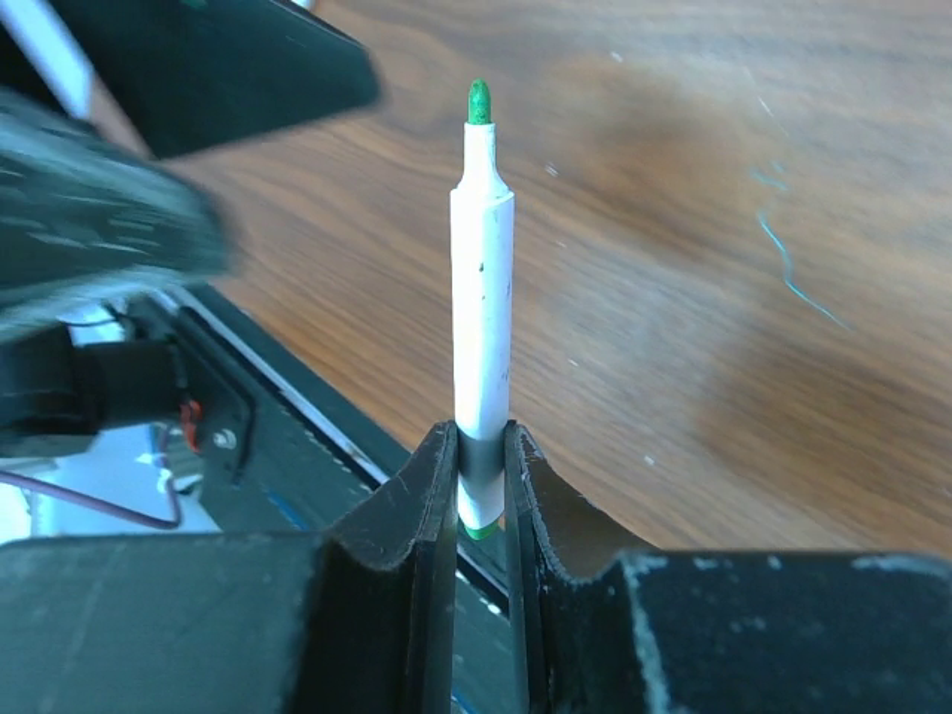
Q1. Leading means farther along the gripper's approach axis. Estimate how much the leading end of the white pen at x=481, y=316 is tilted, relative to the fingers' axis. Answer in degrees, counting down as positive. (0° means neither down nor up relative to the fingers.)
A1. -68

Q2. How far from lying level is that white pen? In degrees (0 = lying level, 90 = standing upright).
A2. 16°.

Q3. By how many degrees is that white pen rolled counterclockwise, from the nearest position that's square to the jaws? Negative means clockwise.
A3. 0

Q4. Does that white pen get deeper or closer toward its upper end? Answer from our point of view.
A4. Closer.

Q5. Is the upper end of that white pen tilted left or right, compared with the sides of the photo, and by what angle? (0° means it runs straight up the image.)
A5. 0°.

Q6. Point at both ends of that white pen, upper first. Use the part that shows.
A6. x=480, y=81 and x=482, y=537

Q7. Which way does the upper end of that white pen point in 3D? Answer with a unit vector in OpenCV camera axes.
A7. [-0.01, -0.89, -0.46]

